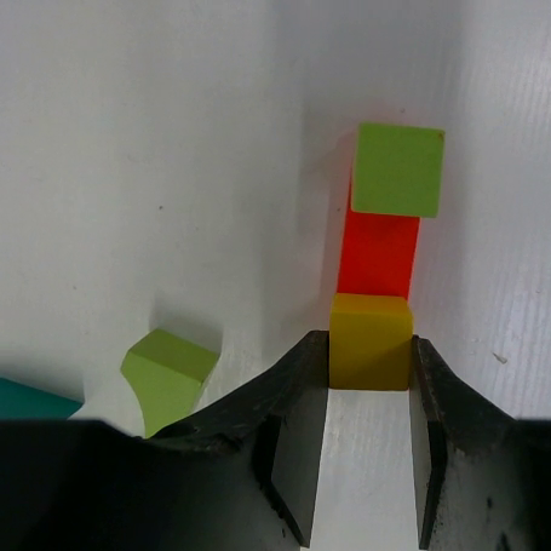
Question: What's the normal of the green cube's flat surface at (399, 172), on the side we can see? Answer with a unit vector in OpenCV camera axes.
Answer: (-0.13, 0.20, -0.97)

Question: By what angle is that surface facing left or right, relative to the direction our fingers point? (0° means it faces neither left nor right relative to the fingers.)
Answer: right by 7°

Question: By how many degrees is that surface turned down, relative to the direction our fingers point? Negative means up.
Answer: -37

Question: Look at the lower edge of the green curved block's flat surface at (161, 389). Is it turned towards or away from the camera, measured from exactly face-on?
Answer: away

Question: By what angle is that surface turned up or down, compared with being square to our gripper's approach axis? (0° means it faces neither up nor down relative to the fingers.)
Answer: up by 39°

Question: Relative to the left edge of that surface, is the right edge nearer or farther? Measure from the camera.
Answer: nearer

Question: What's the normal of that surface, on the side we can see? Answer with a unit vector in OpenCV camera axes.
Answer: (-0.10, 0.16, -0.98)

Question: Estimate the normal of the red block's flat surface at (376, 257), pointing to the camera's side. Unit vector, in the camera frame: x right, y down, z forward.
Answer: (-0.15, 0.19, -0.97)

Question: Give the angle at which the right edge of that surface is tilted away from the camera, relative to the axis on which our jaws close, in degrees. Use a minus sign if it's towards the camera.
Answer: 5

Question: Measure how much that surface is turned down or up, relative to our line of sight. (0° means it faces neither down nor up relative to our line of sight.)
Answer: down by 9°

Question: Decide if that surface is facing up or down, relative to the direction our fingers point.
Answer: up

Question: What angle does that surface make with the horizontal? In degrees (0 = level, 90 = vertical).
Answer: 2°

